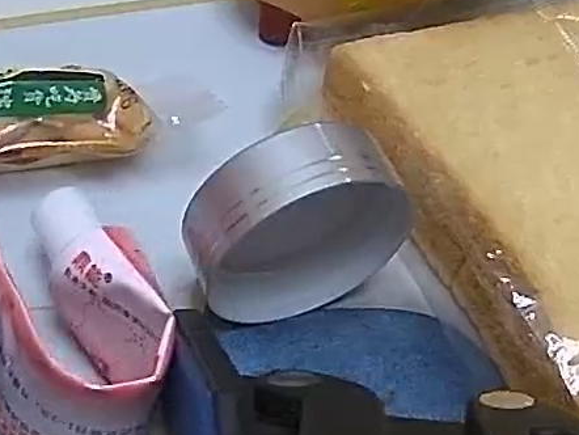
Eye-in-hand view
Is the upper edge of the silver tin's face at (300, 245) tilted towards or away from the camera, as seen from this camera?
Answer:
towards
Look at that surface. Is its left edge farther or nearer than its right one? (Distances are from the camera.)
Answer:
nearer
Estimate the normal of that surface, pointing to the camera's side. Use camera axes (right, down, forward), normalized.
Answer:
[0.45, 0.71, -0.55]
